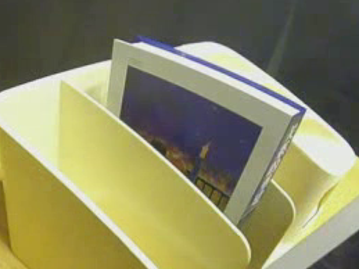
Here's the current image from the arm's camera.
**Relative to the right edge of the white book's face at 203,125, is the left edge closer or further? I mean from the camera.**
Further.

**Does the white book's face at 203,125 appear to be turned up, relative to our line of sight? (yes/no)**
No.

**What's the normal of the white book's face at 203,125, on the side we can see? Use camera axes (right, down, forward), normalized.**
x=-0.55, y=0.28, z=-0.78

